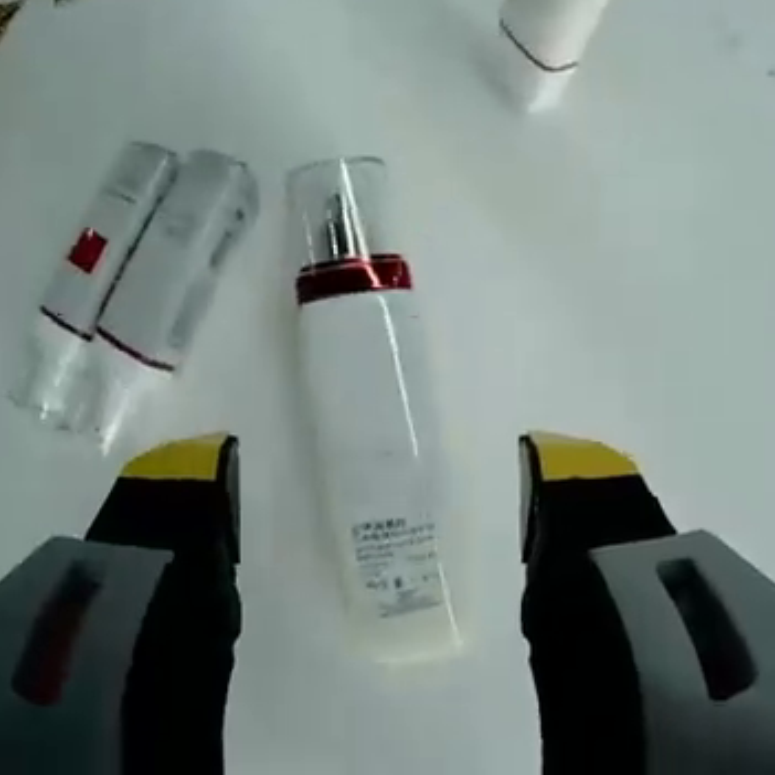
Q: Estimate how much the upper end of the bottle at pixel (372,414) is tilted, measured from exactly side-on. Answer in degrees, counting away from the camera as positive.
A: 1
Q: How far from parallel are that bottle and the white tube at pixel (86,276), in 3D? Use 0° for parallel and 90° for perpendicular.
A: 27°.
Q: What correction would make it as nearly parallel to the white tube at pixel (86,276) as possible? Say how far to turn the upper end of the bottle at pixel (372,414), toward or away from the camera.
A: Turn it toward the camera by 2°.
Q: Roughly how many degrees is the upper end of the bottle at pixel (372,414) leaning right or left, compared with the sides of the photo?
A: Left by 7°.
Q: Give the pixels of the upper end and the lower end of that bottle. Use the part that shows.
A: (344,159) and (405,661)
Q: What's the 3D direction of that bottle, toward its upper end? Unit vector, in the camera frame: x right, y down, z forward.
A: (-0.12, -0.99, 0.06)
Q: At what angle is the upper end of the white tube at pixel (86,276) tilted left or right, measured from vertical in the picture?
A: Right by 24°.
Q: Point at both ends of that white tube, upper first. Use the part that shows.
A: (156,142) and (34,417)
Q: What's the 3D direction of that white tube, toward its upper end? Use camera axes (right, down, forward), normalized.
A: (0.34, -0.94, 0.03)
